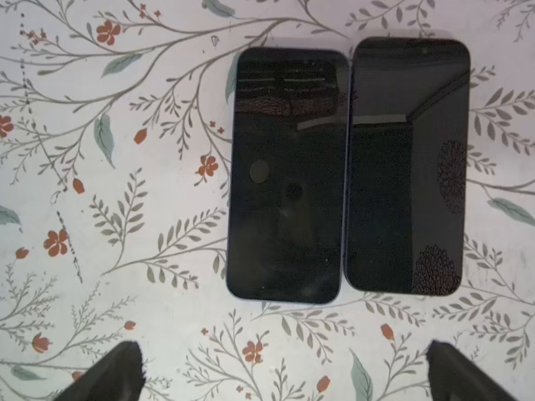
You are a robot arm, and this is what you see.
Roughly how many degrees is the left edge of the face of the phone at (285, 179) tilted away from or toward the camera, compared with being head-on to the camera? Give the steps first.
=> Normal (right, down, forward): x=-0.07, y=0.00, z=-1.00
Result: 0 degrees
